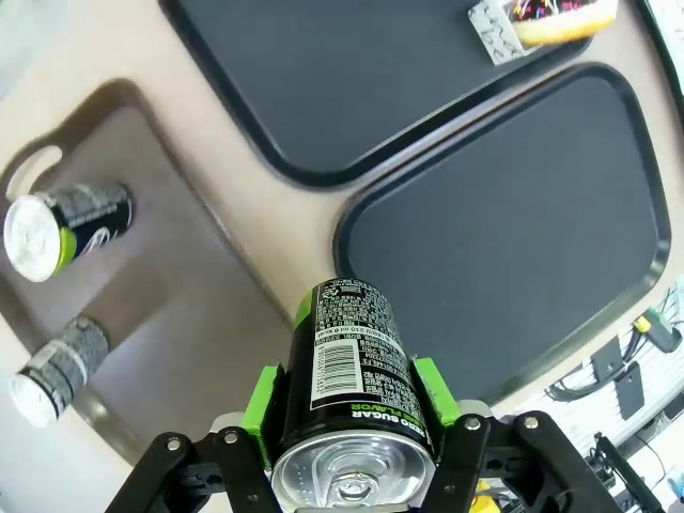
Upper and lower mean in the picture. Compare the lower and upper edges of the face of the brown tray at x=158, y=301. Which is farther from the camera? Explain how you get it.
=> Normal (right, down, forward): [0.06, 0.31, -0.95]
Result: lower
